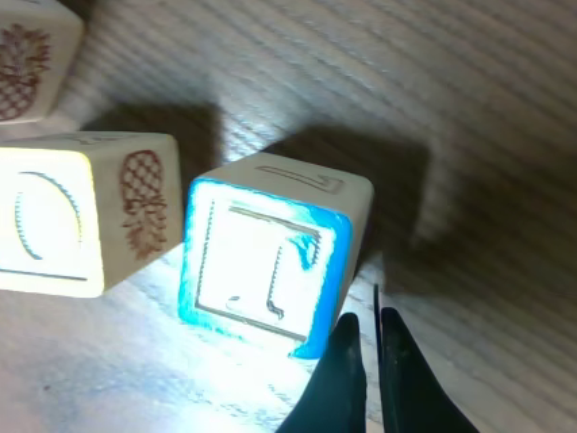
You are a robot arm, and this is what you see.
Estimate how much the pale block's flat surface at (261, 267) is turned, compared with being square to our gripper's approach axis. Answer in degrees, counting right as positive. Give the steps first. Normal (right, down, forward): [-0.28, 0.21, -0.94]
Fingers: [0.14, -0.47, 0.87]
Result: -8
